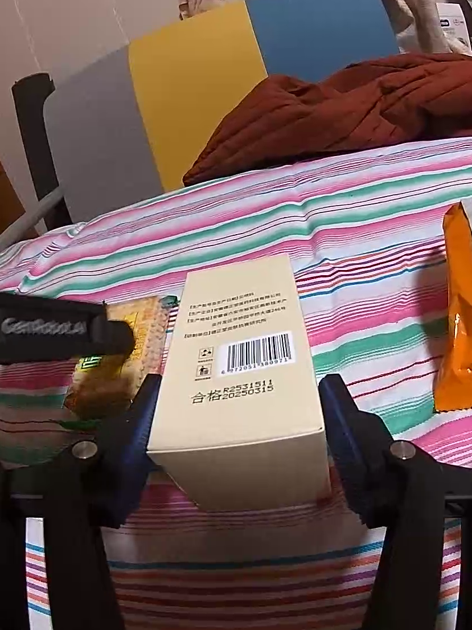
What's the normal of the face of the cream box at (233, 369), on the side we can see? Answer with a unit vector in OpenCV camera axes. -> [-0.24, -0.77, -0.59]
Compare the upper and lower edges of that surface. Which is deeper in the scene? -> upper
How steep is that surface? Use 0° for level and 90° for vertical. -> 4°
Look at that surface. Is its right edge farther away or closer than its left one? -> closer
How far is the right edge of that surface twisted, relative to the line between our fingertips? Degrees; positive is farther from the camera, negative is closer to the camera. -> -13
